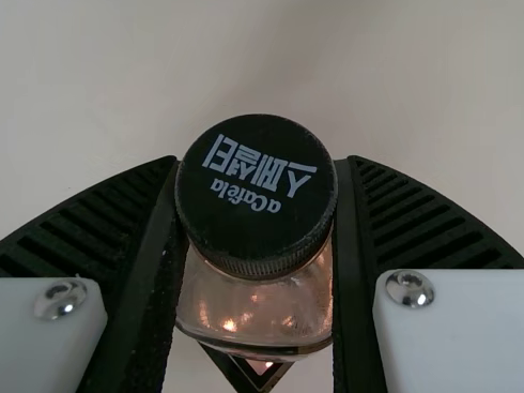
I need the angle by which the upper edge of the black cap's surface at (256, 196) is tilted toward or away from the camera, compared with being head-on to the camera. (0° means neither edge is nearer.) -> away by 25 degrees
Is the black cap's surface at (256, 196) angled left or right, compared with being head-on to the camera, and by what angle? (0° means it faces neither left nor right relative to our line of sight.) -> left by 5 degrees
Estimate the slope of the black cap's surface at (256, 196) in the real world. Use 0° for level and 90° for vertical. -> 2 degrees
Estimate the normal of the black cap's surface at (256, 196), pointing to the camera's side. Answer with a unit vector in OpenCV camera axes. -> x=-0.06, y=-0.42, z=-0.90
